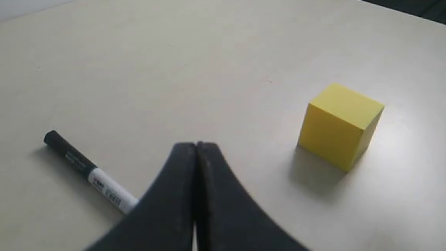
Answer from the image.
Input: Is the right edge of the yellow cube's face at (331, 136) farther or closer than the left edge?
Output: closer
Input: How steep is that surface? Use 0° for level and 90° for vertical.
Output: 87 degrees
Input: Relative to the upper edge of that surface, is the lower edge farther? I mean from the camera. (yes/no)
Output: yes
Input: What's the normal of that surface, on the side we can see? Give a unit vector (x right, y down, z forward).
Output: [-0.64, 0.47, -0.60]
